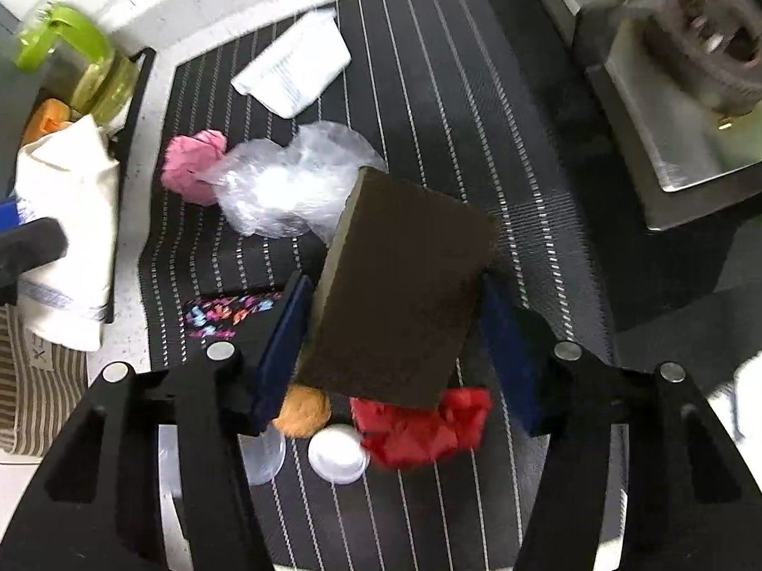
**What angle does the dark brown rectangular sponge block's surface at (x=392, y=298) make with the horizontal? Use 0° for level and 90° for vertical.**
33°.

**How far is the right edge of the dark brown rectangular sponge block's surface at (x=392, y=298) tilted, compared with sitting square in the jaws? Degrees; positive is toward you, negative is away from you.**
-14

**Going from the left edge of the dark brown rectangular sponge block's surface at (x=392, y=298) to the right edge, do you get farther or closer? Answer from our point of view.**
Farther.

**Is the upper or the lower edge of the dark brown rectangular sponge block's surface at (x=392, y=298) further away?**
Lower.

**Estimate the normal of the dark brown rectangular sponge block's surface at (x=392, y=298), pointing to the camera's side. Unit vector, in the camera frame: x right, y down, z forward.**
x=0.22, y=0.20, z=-0.96

